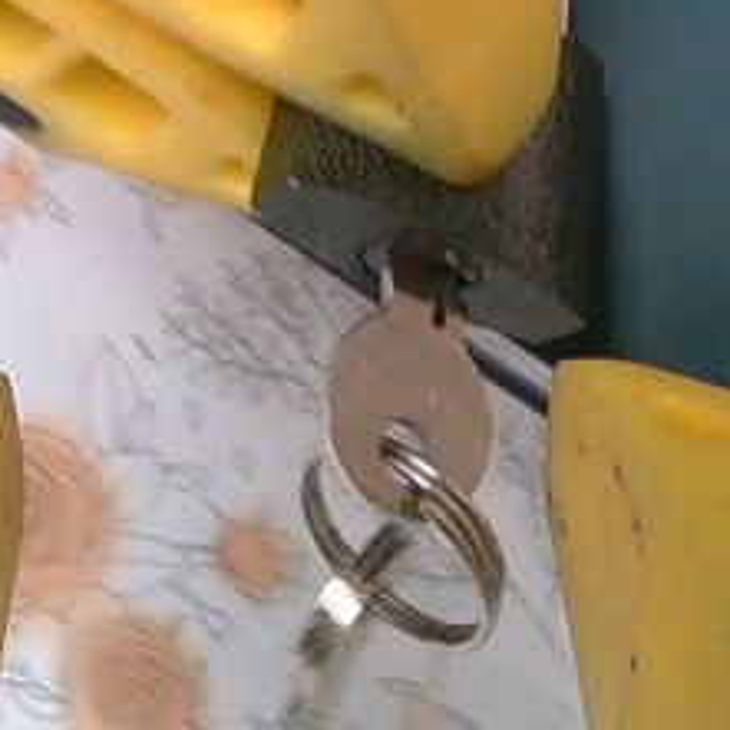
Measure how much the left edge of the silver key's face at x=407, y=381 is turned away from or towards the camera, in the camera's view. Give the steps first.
Normal (right, down, forward): (0.41, -0.26, -0.87)
Result: Towards by 27 deg
